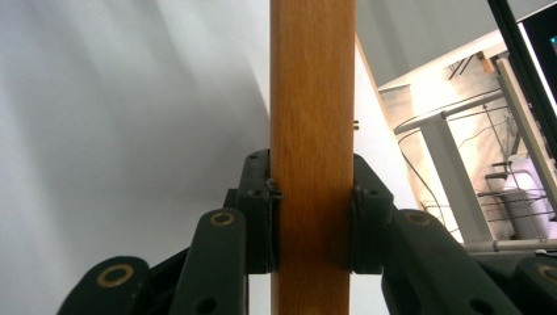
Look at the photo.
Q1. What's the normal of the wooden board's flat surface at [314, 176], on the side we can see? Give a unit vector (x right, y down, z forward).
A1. x=0.04, y=0.06, z=-1.00

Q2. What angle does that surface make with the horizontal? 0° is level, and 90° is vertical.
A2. 45°

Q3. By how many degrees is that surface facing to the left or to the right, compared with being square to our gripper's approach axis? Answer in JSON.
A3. {"direction": "right", "degrees": 2}

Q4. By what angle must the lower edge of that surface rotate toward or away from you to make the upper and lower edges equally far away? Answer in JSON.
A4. {"turn": "toward", "degrees": 8}

